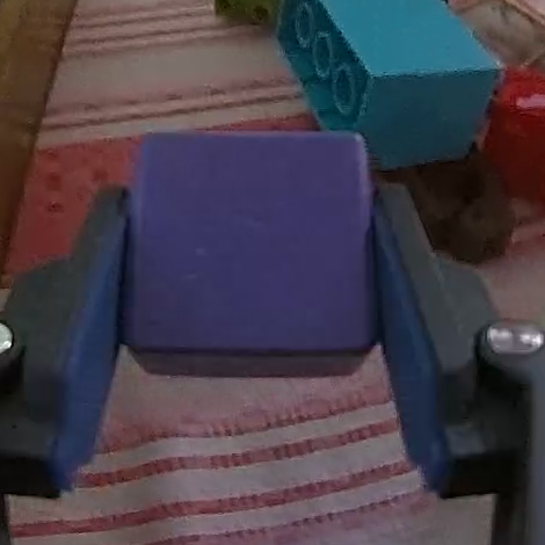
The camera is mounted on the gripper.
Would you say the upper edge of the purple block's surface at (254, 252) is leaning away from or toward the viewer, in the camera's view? Away from the viewer.
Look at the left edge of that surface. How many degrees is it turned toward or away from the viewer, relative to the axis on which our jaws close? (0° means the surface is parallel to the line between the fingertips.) 1 deg away from the viewer.
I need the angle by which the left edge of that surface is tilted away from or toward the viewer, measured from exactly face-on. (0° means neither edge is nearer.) 0 deg.
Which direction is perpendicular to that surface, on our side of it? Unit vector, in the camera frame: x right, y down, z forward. (0.03, -0.34, -0.94)
